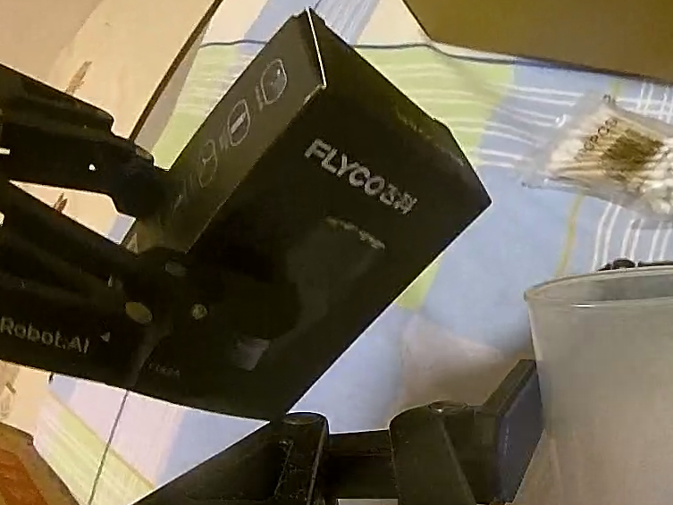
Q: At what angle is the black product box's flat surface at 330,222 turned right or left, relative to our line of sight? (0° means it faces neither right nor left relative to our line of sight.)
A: 12° right
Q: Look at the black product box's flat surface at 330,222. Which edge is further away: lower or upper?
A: Lower
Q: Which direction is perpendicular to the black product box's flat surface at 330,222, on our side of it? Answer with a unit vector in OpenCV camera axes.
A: x=0.18, y=0.61, z=-0.78
